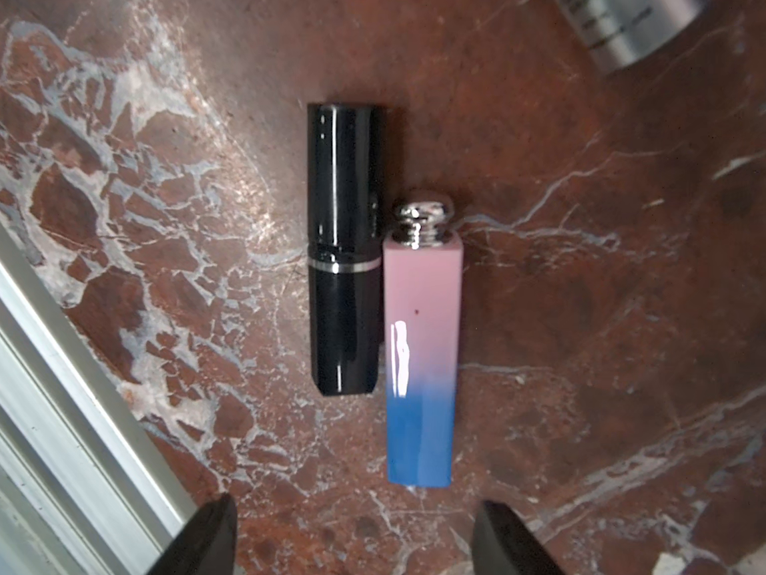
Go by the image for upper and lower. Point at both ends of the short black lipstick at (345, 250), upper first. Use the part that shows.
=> (345, 102) and (345, 395)
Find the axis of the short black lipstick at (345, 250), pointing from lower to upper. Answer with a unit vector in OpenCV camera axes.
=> [0.03, -0.94, -0.34]
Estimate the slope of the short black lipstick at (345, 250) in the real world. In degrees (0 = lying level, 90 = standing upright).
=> 1°
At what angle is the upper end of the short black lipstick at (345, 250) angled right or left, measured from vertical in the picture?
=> 0°
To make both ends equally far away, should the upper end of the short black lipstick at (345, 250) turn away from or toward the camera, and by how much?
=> Turn it 17° away from the camera
